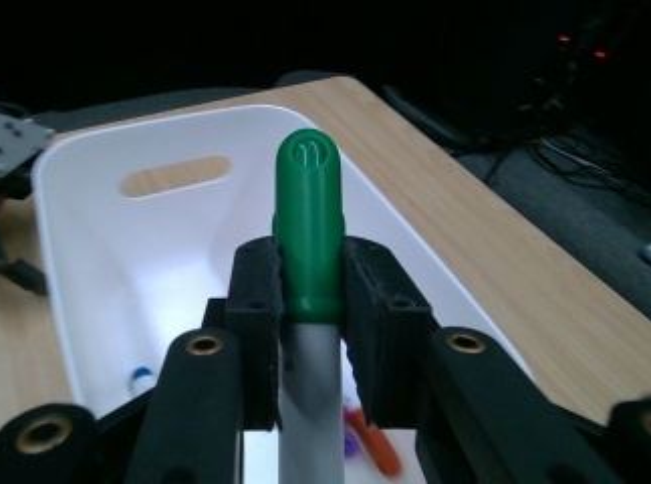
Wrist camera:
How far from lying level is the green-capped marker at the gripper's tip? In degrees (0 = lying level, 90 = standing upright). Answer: 24°
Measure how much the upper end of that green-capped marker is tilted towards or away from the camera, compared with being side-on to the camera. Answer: 20° away
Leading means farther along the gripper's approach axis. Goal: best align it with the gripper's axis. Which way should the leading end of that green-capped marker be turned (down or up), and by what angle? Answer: turn it 56° down
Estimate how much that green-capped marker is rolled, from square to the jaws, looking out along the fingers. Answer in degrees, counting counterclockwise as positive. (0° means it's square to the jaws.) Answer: -3
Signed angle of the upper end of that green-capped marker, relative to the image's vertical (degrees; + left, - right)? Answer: -2
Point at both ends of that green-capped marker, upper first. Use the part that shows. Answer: (314, 129) and (308, 323)
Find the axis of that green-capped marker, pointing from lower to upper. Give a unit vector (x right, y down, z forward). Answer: [0.02, -0.95, 0.30]
